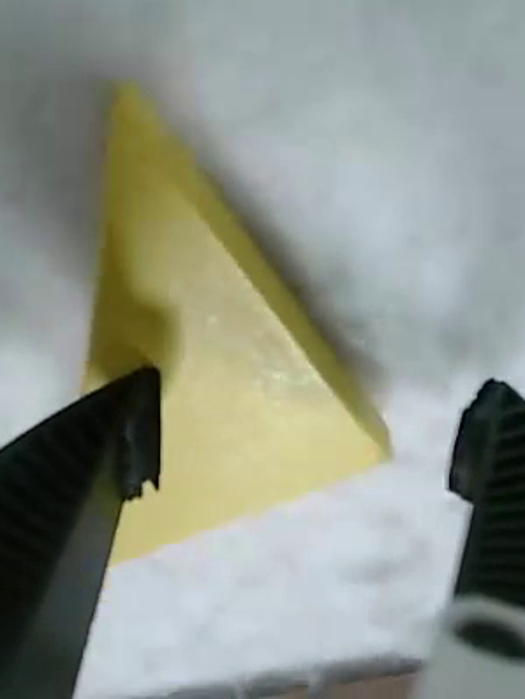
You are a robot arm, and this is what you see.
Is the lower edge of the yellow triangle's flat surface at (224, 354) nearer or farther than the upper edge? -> Farther
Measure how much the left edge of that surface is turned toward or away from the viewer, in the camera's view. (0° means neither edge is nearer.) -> 7 deg away
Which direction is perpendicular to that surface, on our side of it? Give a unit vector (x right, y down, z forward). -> [-0.05, 0.63, -0.78]
